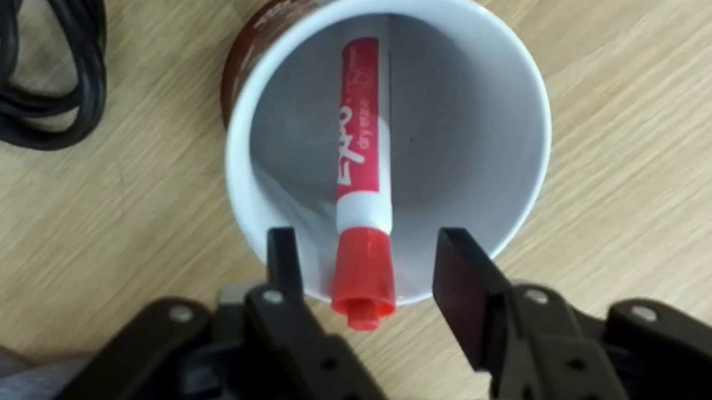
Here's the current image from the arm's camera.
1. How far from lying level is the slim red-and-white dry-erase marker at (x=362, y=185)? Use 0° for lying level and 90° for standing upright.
48 degrees
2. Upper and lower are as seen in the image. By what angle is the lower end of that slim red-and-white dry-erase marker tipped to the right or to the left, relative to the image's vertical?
right by 1 degree
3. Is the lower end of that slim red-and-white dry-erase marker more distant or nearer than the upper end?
nearer
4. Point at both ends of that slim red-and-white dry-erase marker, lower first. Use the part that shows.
(x=364, y=330) and (x=360, y=38)
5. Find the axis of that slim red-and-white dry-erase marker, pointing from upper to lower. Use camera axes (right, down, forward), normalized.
x=0.00, y=0.89, z=-0.46
